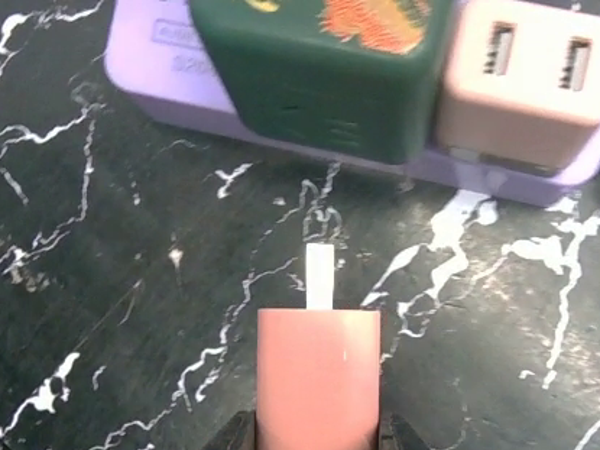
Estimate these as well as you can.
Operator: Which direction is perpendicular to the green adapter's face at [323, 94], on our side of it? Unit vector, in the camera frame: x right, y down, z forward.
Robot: [-0.25, 0.95, -0.21]
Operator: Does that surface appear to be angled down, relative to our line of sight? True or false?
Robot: true
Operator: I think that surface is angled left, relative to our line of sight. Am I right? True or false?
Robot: true
